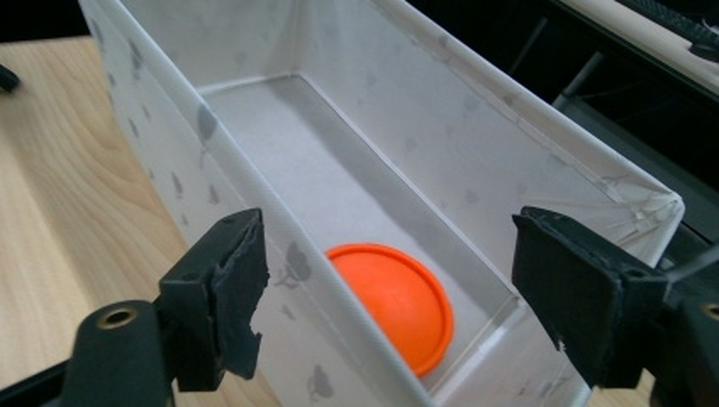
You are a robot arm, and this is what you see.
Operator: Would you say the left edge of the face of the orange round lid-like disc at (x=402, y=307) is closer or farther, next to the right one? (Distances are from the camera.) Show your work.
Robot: Normal (right, down, forward): [0.25, -0.59, -0.77]
Result: closer
